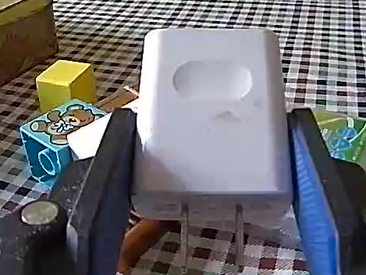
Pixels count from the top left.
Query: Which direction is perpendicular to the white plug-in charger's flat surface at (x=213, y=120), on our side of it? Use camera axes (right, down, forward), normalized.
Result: (-0.04, -0.43, -0.90)
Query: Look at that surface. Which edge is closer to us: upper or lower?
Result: the lower edge
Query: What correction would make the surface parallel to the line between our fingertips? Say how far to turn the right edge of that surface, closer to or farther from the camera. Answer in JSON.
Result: {"turn": "none", "degrees": 0}
